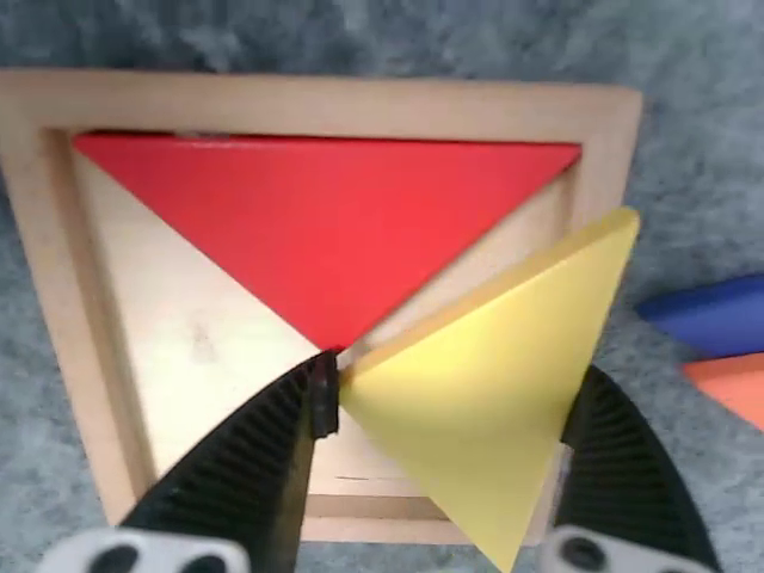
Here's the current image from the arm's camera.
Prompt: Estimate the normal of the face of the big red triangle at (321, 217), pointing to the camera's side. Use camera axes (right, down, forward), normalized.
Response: (0.03, 0.48, -0.88)

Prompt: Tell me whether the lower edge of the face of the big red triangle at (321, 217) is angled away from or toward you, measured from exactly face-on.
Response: Away from me

